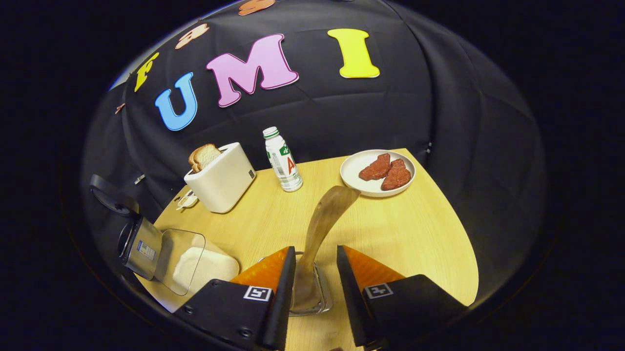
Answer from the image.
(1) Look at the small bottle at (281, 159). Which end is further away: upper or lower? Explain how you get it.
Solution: Ends: upper (268, 128); lower (295, 190)
Axis, lower to upper (right, down, forward): [-0.28, -0.86, -0.43]
Result: Lower
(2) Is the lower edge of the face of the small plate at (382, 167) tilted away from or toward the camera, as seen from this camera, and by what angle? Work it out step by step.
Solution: Normal (right, down, forward): [-0.32, -0.77, -0.56]
Result: 53° toward
